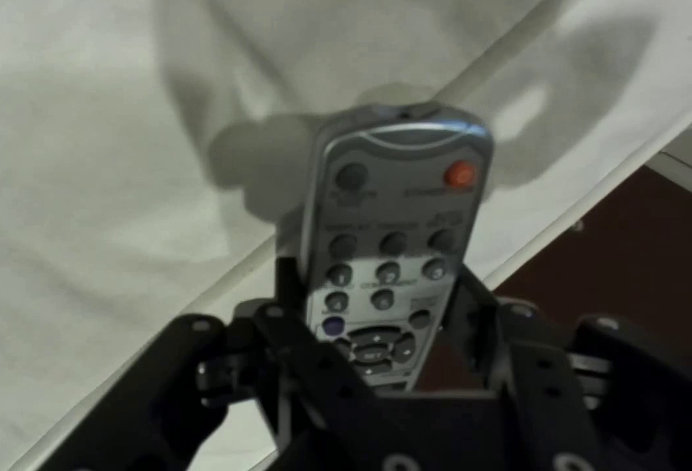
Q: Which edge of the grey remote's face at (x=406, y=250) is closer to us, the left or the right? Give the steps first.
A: Normal (right, down, forward): [0.25, 0.48, -0.85]
Result: left
